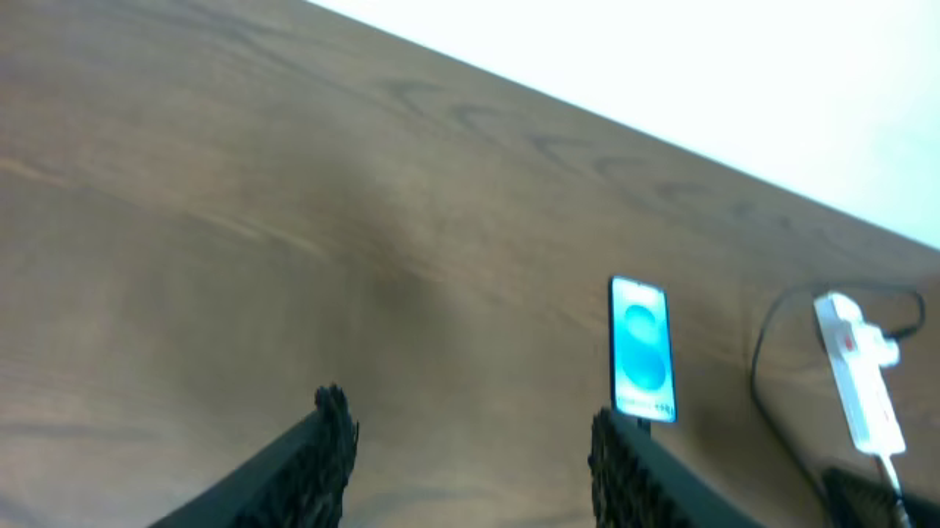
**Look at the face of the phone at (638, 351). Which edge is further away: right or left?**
right

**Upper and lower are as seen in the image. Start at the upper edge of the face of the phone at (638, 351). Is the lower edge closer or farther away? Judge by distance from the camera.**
closer

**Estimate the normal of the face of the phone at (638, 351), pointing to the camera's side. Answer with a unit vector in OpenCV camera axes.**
x=0.32, y=-0.43, z=-0.84

